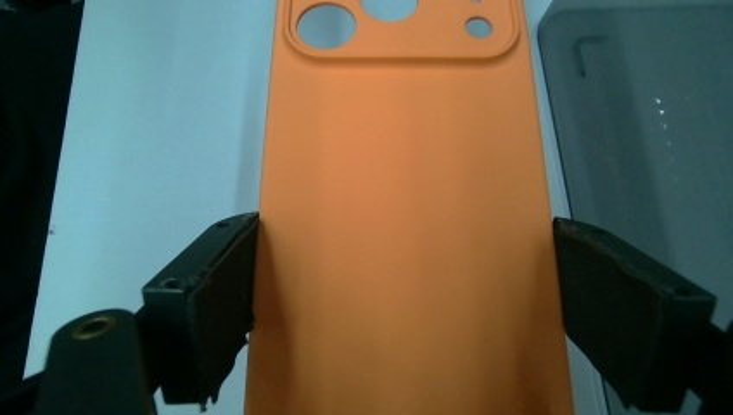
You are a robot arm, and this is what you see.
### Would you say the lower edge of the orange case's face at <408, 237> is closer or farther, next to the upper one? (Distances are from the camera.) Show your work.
Normal (right, down, forward): x=0.00, y=-0.24, z=-0.97
Result: Closer

